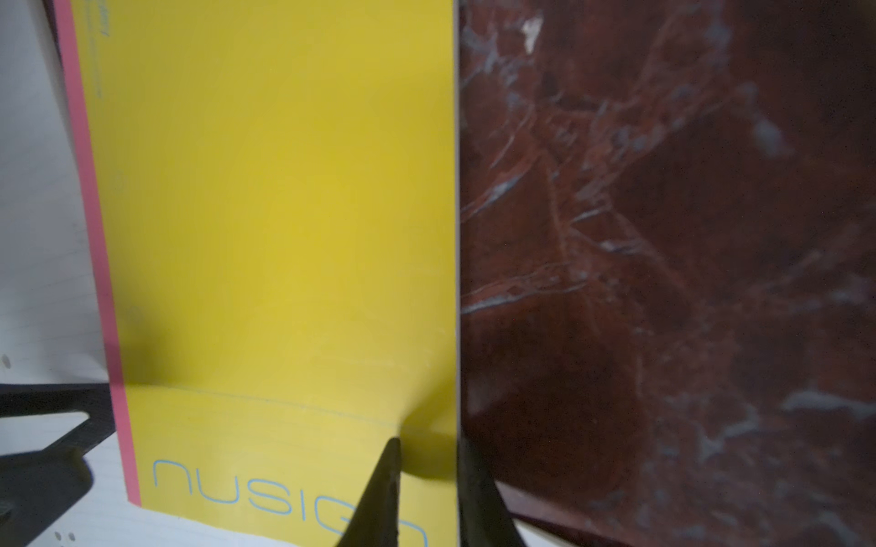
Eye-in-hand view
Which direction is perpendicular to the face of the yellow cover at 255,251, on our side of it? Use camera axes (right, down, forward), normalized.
(-0.22, 0.17, -0.96)
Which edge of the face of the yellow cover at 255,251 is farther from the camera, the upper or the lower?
The lower edge
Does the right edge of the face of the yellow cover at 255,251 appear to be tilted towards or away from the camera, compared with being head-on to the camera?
Towards the camera
